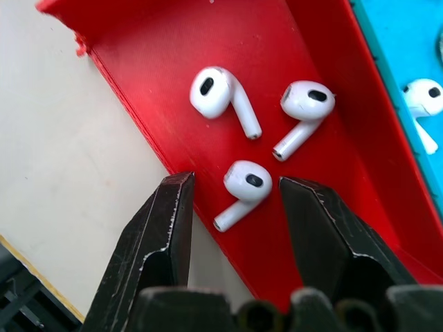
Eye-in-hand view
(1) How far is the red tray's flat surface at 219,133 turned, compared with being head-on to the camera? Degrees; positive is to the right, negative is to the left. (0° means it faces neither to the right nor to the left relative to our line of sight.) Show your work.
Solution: Normal (right, down, forward): [0.05, 0.21, -0.98]
Result: 3
